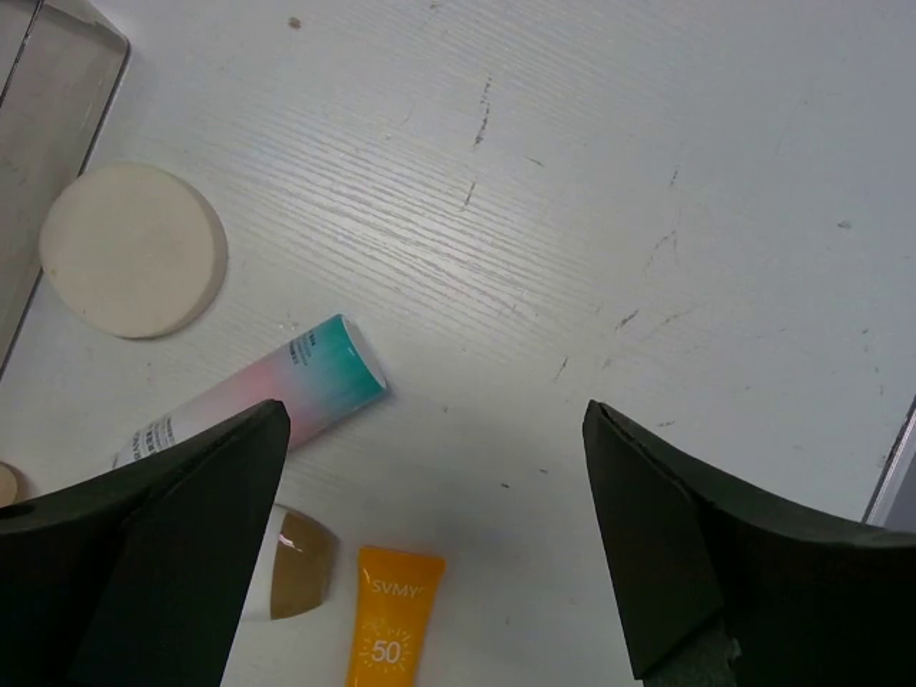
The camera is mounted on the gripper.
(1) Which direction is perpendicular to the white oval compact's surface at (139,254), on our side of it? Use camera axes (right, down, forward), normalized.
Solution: [0.02, 0.04, -1.00]
